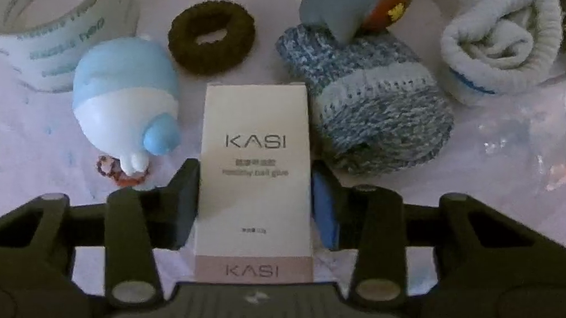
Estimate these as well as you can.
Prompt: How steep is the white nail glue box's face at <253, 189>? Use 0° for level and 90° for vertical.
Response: 5 degrees

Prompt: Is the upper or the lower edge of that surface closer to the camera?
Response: the lower edge

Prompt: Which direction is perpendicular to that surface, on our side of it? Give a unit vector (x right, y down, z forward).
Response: (0.01, -0.31, -0.95)

